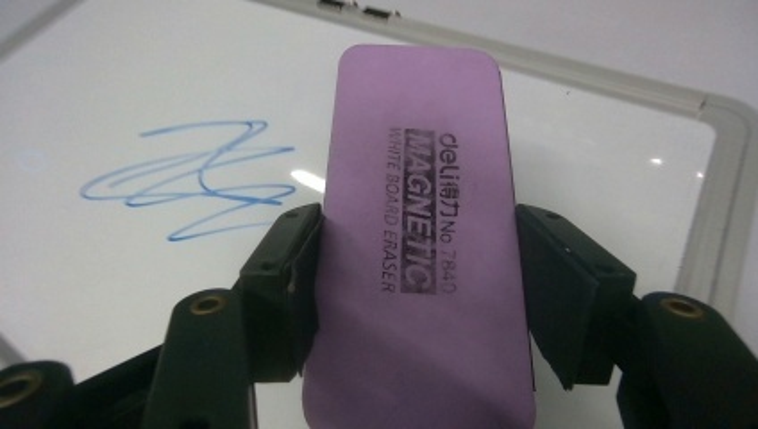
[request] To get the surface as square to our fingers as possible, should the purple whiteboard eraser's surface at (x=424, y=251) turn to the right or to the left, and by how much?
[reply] Turn it 3 degrees right.
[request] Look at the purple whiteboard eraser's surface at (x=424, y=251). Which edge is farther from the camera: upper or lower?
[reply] Upper.
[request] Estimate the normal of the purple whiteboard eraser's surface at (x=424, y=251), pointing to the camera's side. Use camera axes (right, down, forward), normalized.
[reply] x=-0.03, y=-0.36, z=-0.93
